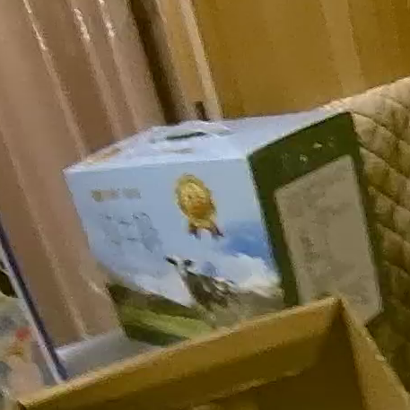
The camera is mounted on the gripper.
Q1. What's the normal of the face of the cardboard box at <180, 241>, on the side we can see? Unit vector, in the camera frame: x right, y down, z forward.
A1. x=-0.72, y=0.37, z=-0.59

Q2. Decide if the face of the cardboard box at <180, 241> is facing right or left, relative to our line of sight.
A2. left

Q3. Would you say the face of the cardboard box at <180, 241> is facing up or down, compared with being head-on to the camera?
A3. down

